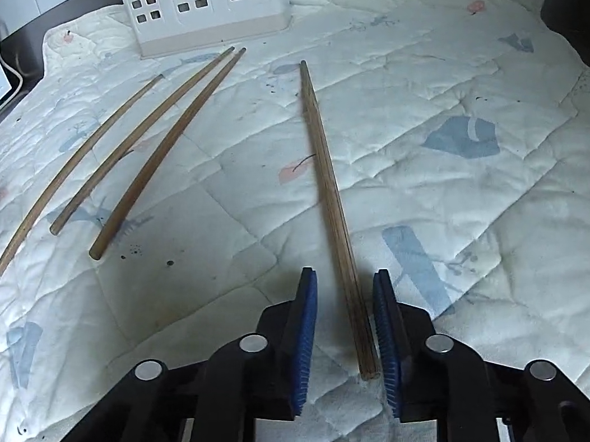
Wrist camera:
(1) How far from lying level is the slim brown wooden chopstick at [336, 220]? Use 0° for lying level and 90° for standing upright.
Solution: 0°
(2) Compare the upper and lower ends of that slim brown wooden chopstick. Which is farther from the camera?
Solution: The upper end
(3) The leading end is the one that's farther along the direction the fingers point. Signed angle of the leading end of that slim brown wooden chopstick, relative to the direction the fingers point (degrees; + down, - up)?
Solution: -31
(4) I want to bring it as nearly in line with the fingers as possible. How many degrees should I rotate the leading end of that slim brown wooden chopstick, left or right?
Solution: Turn it right by 12°
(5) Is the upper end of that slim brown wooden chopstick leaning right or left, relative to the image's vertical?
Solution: Left
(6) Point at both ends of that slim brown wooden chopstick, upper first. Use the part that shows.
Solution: [301, 61] and [372, 378]
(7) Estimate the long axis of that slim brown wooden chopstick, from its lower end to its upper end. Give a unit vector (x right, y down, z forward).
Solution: (-0.09, -0.76, 0.64)
